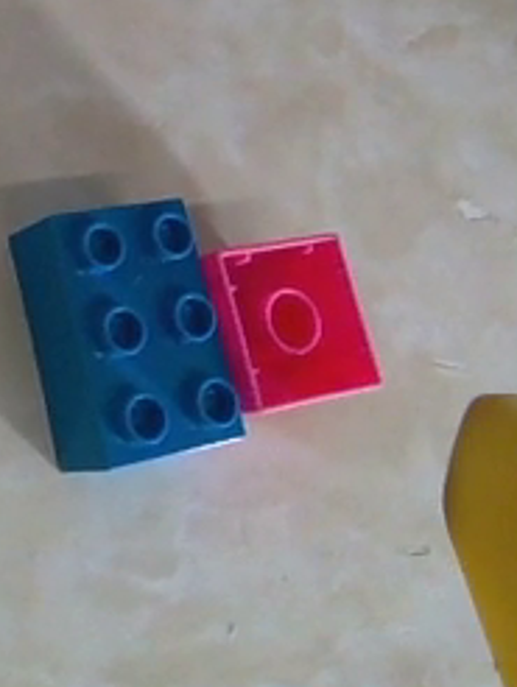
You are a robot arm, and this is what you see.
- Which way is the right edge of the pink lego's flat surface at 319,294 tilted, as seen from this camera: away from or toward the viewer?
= Away.
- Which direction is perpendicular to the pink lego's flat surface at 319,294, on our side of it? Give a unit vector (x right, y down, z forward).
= (0.46, -0.08, -0.89)
